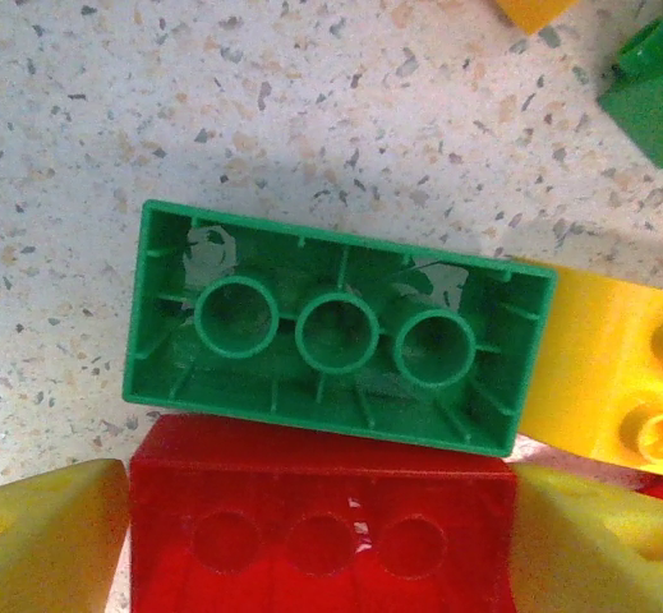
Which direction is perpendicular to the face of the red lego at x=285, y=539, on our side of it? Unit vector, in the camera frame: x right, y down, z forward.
x=0.11, y=0.12, z=-0.99
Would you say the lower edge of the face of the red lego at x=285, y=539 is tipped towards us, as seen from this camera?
No
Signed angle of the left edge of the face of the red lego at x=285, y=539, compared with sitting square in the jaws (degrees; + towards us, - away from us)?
4
